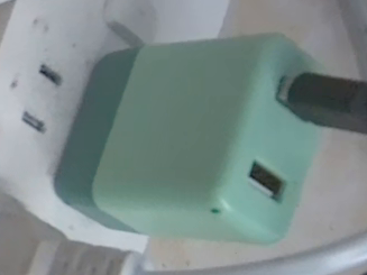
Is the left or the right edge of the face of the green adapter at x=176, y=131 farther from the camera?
the left edge
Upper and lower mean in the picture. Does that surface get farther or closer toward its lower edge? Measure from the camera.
closer
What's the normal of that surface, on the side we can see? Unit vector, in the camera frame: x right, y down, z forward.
x=-0.48, y=-0.39, z=-0.78
